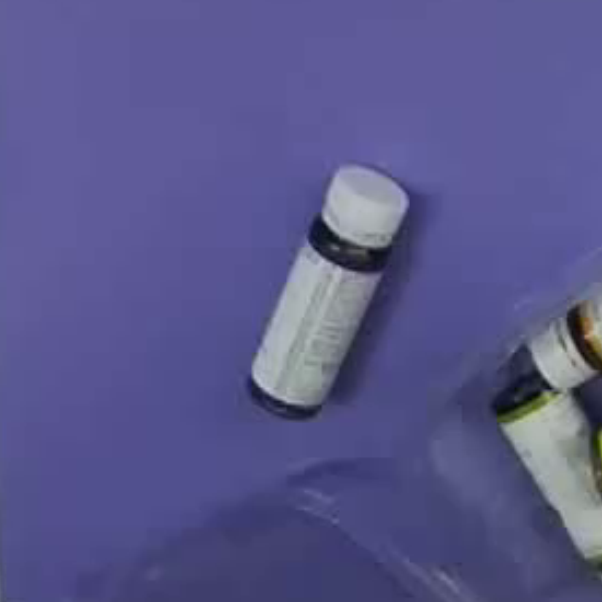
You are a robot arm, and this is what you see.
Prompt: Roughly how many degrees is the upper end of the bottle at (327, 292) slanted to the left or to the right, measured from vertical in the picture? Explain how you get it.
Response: Ends: upper (377, 170); lower (277, 414)
Result: 22 deg right.

